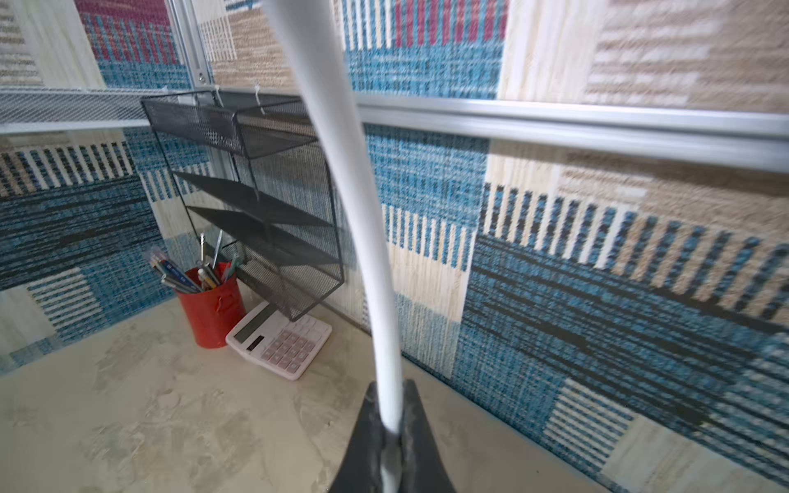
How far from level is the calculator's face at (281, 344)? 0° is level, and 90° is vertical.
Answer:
9°
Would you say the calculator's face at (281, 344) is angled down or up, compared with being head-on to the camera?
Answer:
up
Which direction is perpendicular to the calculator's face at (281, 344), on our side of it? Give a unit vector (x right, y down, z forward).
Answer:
[0.16, -0.83, -0.53]
